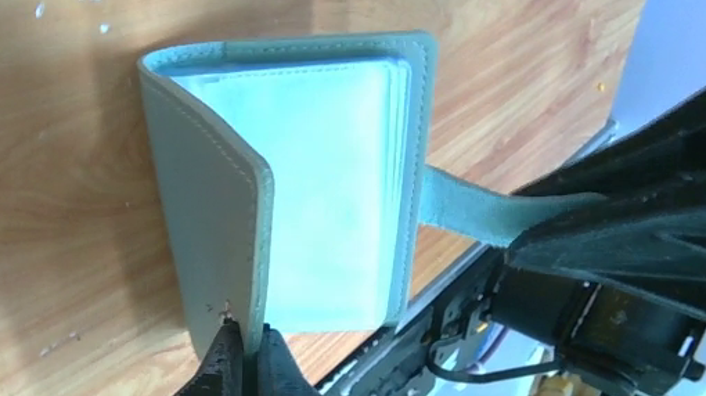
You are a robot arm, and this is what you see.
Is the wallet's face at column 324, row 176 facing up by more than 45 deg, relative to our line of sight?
no

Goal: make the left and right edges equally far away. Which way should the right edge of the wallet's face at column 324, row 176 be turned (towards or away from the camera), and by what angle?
turn it towards the camera by 3 deg

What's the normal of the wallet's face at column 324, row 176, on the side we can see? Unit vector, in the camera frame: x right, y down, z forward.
(0.08, 0.45, -0.89)

